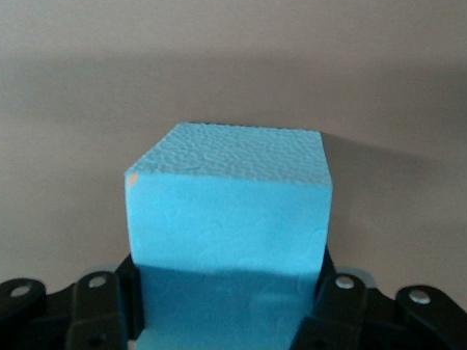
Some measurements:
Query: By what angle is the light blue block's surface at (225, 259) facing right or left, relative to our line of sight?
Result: 9° left
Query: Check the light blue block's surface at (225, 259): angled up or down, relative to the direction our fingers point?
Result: Down
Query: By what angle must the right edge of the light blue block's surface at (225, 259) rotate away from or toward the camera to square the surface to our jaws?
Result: Turn it 3° away from the camera
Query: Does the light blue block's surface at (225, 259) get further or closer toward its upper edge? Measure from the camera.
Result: Closer
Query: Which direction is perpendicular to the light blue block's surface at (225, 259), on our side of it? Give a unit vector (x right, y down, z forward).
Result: (-0.12, 0.43, -0.89)
